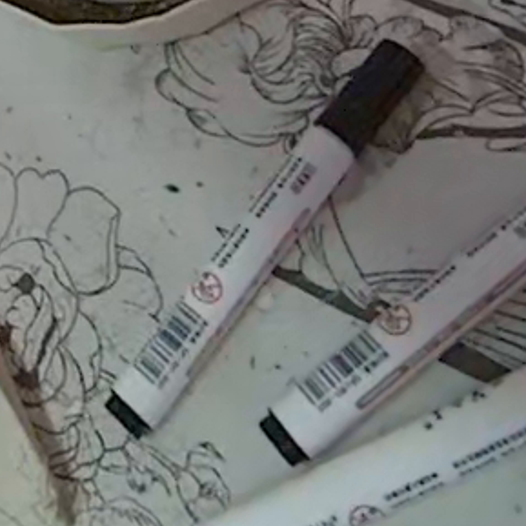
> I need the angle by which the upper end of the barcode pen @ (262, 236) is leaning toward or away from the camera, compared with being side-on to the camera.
8° away
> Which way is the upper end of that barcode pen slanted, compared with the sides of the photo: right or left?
right
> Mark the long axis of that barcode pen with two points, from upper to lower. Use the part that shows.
(407, 49) and (118, 422)
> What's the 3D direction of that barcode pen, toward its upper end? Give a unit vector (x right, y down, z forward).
[0.63, -0.77, 0.12]
